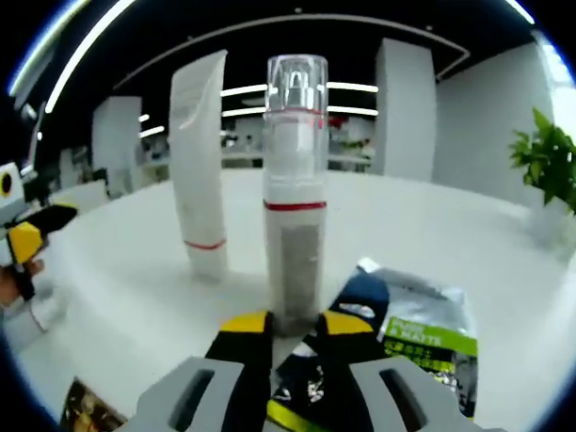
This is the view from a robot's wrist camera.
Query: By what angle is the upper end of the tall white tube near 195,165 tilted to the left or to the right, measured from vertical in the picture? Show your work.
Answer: Ends: upper 200,51; lower 214,280
Result: 4 degrees left
